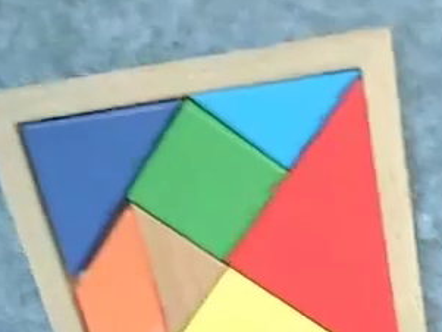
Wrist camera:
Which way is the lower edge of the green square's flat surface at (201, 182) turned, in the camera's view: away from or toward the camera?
Away
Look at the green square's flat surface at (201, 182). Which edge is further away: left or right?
Left
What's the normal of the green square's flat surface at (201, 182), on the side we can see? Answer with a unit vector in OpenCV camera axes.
x=-0.24, y=0.18, z=-0.95
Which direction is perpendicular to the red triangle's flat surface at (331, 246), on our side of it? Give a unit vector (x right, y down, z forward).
x=-0.21, y=0.19, z=-0.96
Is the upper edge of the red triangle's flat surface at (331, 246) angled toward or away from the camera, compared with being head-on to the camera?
Toward
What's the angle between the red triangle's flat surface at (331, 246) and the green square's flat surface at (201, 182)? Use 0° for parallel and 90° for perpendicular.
2 degrees
